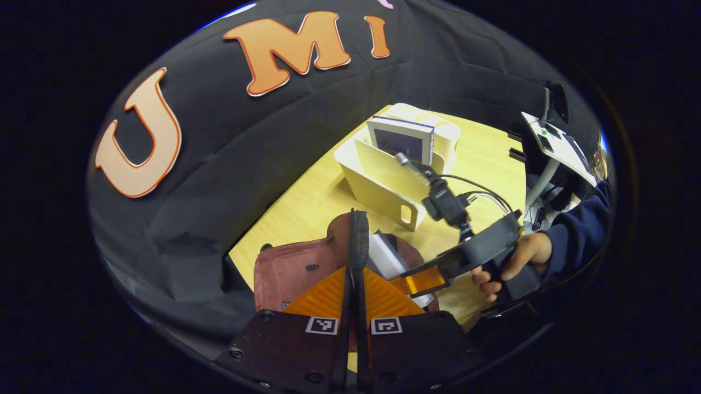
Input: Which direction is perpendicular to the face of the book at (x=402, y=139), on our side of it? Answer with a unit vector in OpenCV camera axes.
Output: [-0.65, 0.67, -0.35]
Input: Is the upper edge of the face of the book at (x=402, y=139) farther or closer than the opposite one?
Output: closer
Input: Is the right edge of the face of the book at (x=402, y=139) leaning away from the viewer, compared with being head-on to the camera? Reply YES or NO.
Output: NO
